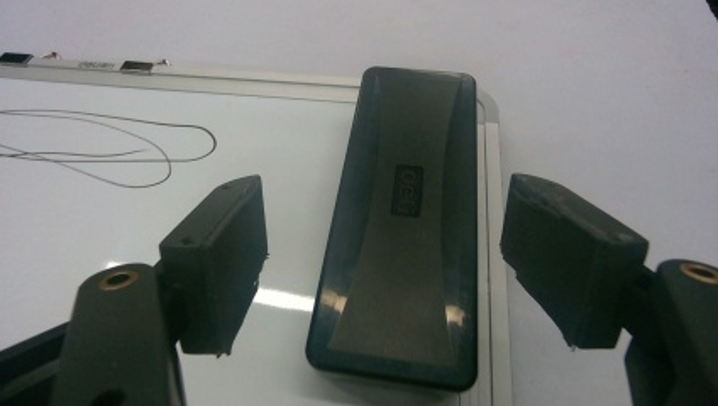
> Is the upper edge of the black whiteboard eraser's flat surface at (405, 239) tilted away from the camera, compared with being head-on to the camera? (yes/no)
yes
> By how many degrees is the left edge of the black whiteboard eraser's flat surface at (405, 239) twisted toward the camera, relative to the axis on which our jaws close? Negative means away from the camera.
-2
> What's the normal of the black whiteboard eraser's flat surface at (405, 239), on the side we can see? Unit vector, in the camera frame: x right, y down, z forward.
x=-0.03, y=-0.49, z=-0.87
